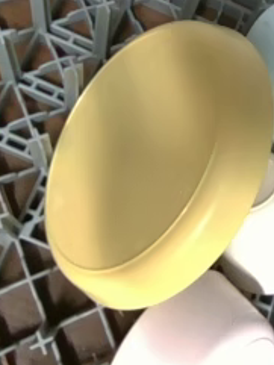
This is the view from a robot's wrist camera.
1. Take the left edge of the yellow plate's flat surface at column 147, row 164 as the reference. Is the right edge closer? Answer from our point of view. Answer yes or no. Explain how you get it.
Normal (right, down, forward): [-0.73, -0.33, -0.60]
Result: Yes.
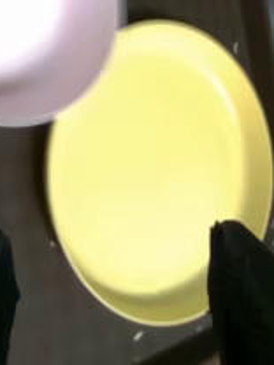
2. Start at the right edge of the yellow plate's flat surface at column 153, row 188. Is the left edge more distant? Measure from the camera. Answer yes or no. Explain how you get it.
Normal (right, down, forward): [0.62, 0.04, -0.79]
Result: No.
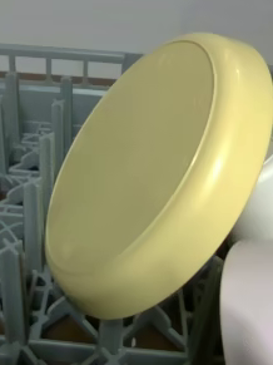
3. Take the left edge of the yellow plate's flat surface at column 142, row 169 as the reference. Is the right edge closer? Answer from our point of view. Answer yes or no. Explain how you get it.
Normal (right, down, forward): [-0.75, -0.44, -0.49]
Result: Yes.
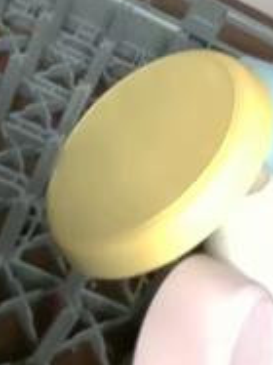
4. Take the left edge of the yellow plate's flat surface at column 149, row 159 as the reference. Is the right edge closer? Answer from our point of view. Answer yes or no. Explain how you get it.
Normal (right, down, forward): [-0.59, -0.55, -0.59]
Result: Yes.
